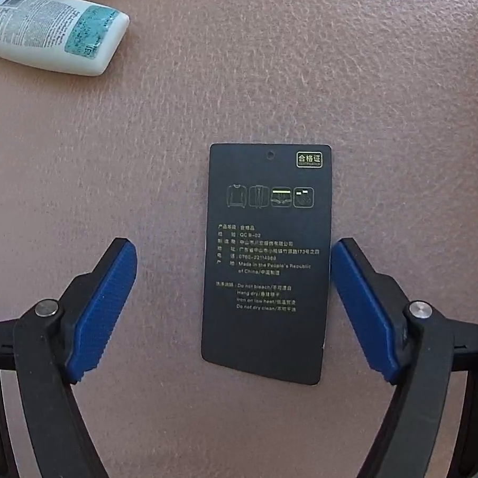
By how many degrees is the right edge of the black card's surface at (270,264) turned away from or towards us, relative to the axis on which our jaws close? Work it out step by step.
Normal (right, down, forward): x=-0.17, y=0.02, z=-0.98
Line between the fingertips: x=1.00, y=0.00, z=0.02
Result: Towards us by 11 degrees.

